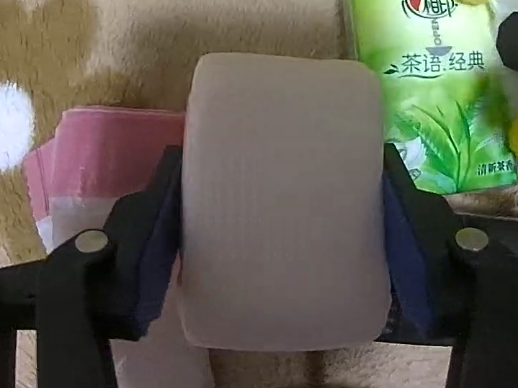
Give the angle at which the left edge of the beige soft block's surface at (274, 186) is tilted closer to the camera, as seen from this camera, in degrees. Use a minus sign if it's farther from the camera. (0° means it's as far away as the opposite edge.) 6
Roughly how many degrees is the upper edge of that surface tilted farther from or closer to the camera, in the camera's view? 4° farther from the camera
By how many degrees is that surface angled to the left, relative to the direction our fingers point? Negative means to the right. -7
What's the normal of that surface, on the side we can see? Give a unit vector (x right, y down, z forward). [0.07, -0.06, -1.00]
